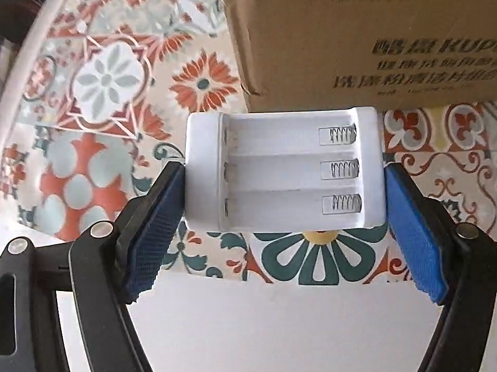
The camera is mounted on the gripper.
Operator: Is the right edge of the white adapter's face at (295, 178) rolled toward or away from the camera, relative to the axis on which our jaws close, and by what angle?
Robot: Toward the camera by 4°.
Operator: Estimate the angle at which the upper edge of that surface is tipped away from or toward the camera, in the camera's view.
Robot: Away from the camera by 4°.
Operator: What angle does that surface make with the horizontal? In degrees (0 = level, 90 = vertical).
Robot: 9°.
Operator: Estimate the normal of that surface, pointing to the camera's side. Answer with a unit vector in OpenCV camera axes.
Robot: (-0.16, -0.04, -0.99)
